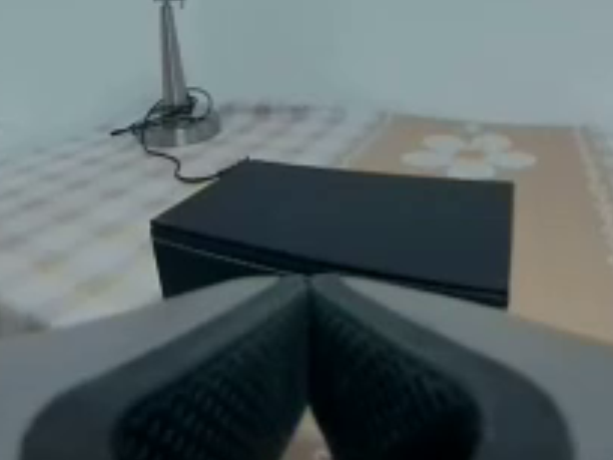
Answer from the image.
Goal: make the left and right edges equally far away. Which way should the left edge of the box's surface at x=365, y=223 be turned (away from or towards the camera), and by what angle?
Turn it towards the camera by 2°

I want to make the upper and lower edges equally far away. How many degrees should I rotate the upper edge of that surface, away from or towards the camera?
Turn it towards the camera by 62°

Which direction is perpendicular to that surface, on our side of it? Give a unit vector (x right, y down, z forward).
x=-0.06, y=-0.88, z=-0.48

